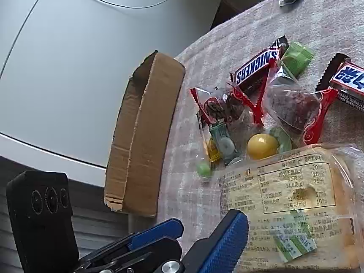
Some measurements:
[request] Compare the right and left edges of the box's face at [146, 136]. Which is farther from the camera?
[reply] The right edge.
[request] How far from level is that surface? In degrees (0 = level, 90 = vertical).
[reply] 81°.
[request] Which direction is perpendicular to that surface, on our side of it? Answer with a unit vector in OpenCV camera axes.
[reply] x=0.59, y=-0.05, z=-0.81
